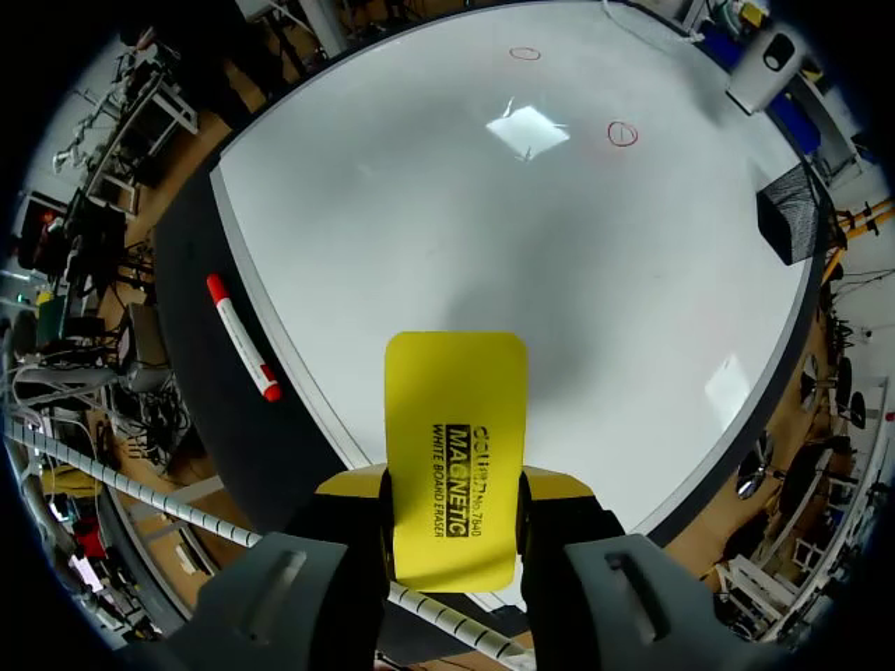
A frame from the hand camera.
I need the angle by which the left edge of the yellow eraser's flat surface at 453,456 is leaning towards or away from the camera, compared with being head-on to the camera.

Towards the camera by 1°.

